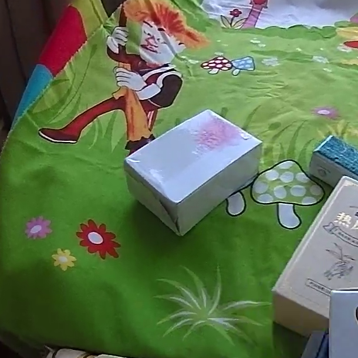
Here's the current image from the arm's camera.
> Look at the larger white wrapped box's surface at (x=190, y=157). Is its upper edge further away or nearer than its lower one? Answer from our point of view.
further away
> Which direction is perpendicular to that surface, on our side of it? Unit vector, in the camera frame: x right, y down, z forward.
x=-0.08, y=-0.71, z=-0.70
